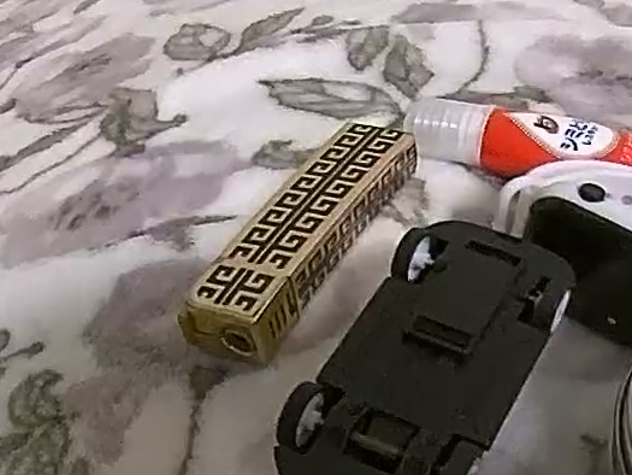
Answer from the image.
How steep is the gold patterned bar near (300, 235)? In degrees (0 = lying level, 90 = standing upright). 2°
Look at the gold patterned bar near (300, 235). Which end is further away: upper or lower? Upper
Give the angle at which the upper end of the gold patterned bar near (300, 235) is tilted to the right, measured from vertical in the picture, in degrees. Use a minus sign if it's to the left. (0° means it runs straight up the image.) 37
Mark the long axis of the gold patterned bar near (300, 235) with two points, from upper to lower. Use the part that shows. (394, 121) and (214, 357)
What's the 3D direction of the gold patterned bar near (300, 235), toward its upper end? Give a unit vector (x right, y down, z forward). (0.43, -0.65, 0.63)
